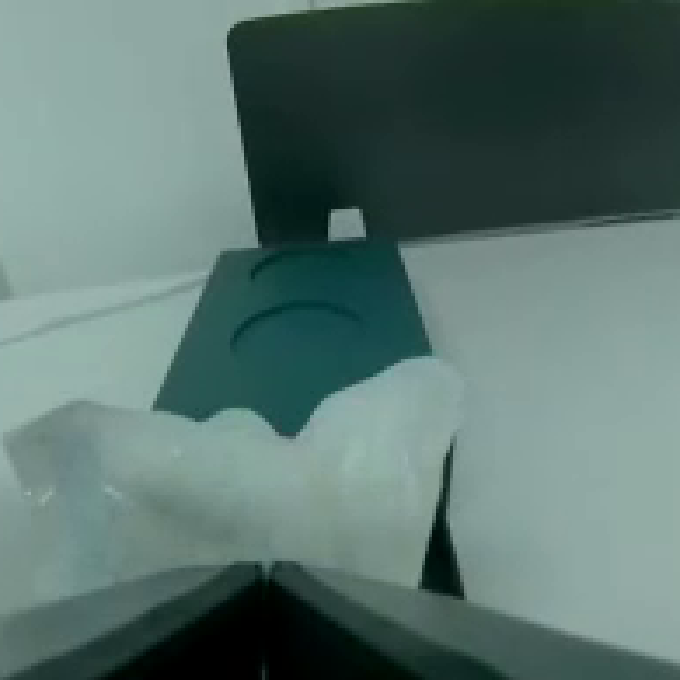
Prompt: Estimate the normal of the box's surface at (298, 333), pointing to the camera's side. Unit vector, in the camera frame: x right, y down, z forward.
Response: [-0.07, -0.84, -0.54]

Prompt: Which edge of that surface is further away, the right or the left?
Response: The left edge.

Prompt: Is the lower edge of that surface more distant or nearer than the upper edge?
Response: Nearer.

